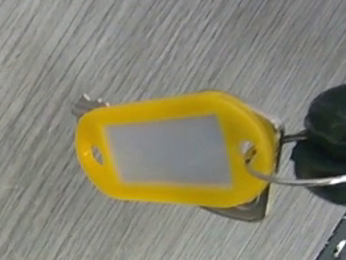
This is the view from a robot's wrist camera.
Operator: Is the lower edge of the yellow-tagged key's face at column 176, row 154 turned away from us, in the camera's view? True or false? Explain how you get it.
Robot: Normal (right, down, forward): (-0.66, 0.32, -0.68)
Result: true
